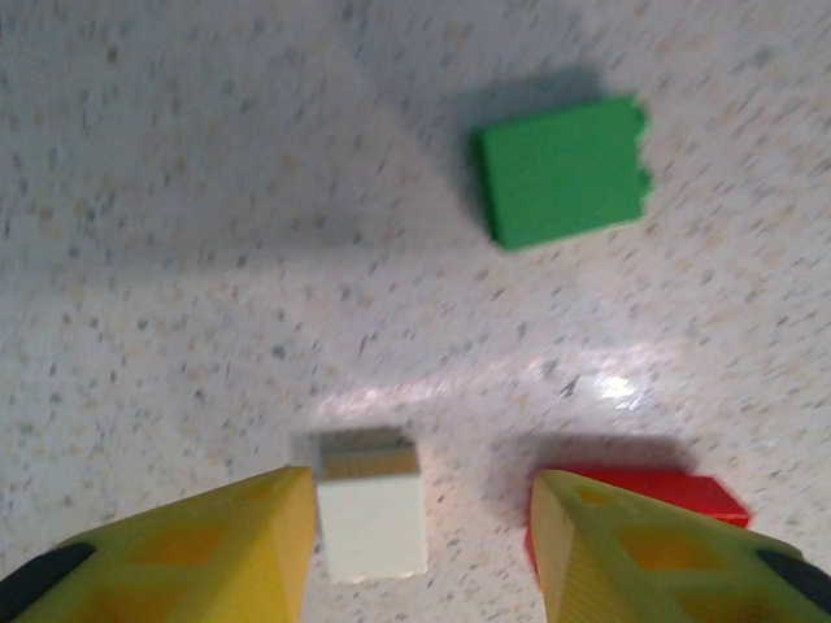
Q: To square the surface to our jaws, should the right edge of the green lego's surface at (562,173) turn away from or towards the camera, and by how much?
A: turn it towards the camera by 6 deg
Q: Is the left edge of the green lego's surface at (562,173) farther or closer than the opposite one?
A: closer
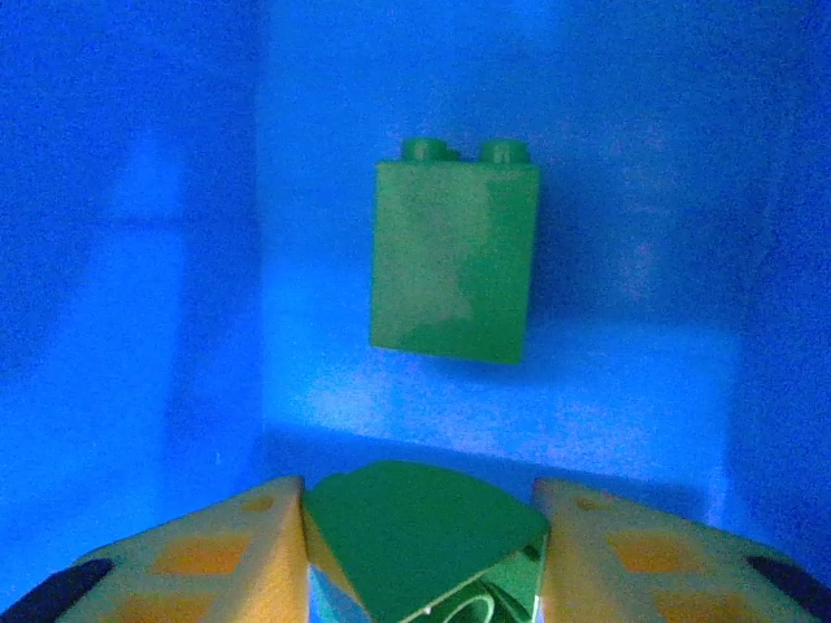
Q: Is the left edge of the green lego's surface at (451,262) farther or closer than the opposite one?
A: farther
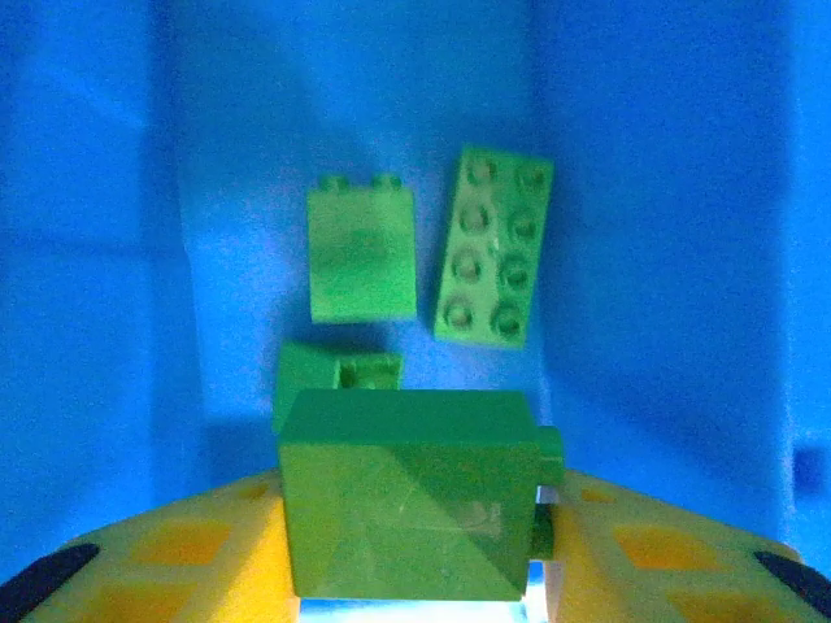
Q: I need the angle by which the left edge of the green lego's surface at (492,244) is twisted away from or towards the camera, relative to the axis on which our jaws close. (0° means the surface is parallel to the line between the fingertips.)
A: towards the camera by 8 deg
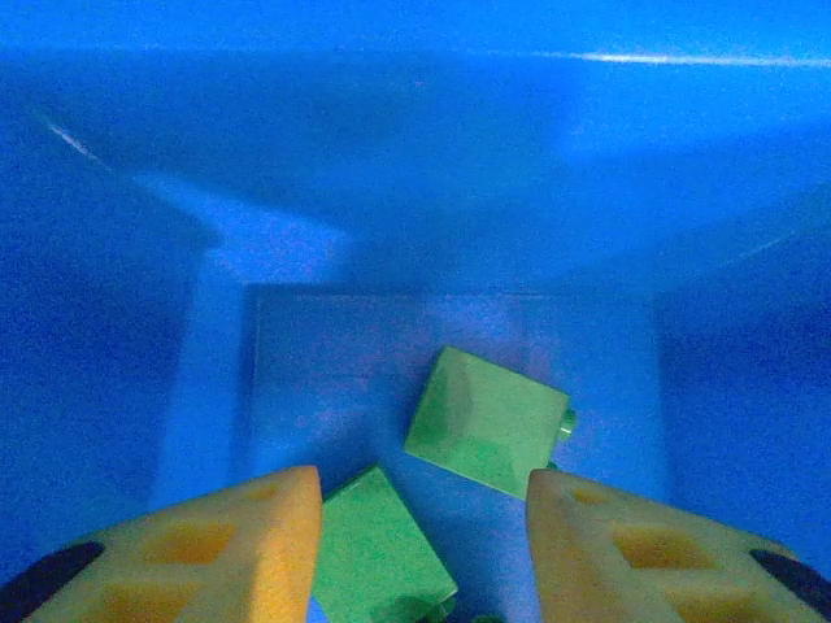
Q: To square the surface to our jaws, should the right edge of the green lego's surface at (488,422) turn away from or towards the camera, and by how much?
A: turn it towards the camera by 1 deg
